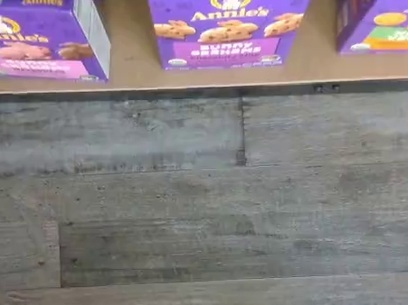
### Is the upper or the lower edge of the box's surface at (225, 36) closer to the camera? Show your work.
Normal (right, down, forward): [0.04, 0.98, -0.19]
Result: upper

